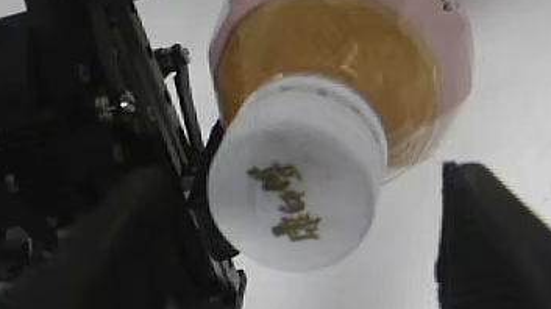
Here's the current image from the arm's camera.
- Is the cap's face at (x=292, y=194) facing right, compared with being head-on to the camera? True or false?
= false
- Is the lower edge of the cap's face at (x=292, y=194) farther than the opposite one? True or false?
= true
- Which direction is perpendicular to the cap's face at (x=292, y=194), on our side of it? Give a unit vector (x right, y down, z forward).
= x=-0.24, y=0.36, z=-0.90
